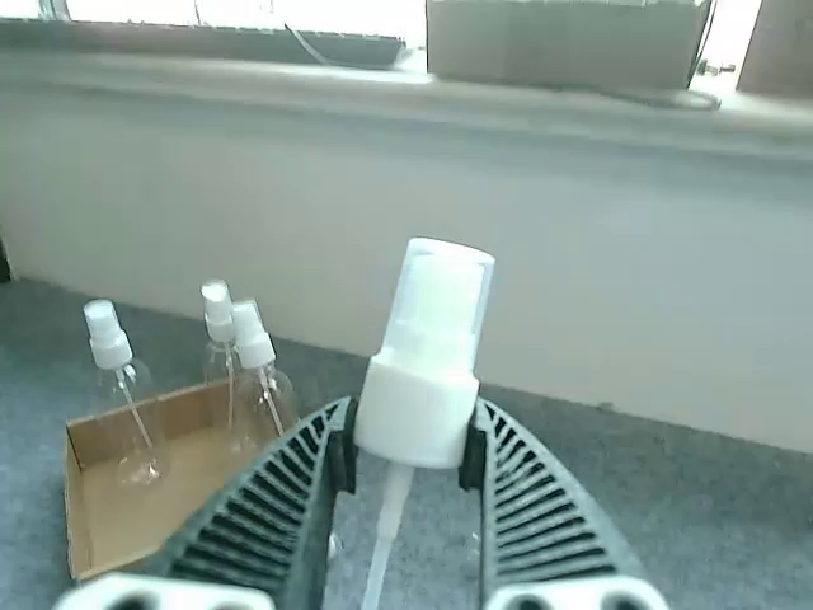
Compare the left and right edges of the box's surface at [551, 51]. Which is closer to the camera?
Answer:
right
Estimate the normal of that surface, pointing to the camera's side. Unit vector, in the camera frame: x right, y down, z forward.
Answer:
(-0.38, 0.50, -0.78)
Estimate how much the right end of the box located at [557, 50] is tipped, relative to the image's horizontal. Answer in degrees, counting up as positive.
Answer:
-2
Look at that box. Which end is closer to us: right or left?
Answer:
right
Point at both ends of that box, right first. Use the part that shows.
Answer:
[700, 54] and [426, 46]
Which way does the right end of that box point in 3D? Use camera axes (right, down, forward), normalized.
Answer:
(0.92, 0.17, -0.34)
